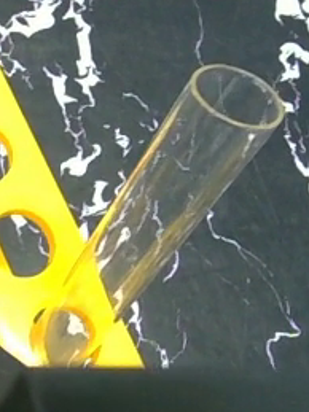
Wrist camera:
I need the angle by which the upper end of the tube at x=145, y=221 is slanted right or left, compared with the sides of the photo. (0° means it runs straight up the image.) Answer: right by 38 deg
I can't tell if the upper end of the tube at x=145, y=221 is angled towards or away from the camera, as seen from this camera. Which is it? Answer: towards the camera
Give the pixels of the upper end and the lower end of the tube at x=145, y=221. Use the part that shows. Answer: x=258, y=77 and x=40, y=353
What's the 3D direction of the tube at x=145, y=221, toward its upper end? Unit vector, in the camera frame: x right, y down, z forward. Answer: x=0.41, y=-0.57, z=-0.71
